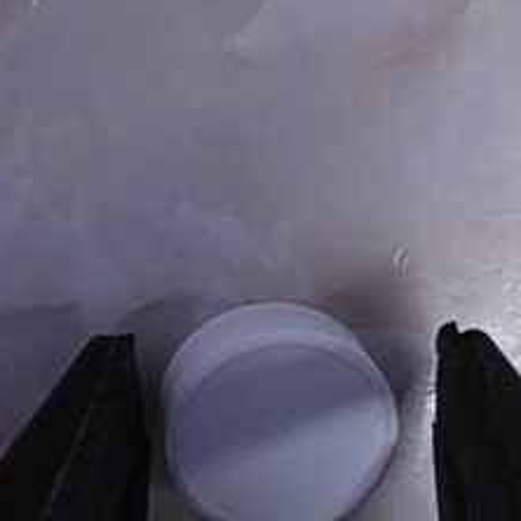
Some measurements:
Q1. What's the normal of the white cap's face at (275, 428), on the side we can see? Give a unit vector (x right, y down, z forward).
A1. (0.12, 0.19, -0.97)

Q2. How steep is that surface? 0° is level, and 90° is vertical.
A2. 1°

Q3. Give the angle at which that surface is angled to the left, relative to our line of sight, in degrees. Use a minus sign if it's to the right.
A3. -8

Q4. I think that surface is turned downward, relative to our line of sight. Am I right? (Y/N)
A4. Y

